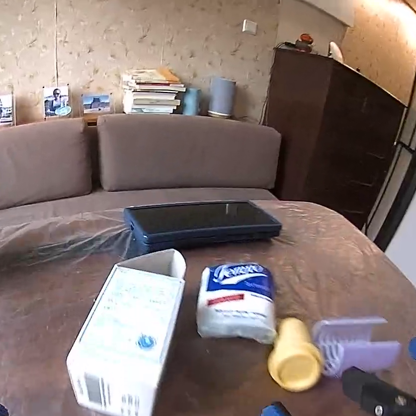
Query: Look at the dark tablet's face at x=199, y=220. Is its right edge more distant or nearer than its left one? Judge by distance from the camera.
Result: More distant.
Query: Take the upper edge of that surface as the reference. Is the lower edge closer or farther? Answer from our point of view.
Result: Closer.
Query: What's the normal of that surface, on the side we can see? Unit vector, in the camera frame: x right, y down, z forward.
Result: (0.14, -0.91, -0.38)
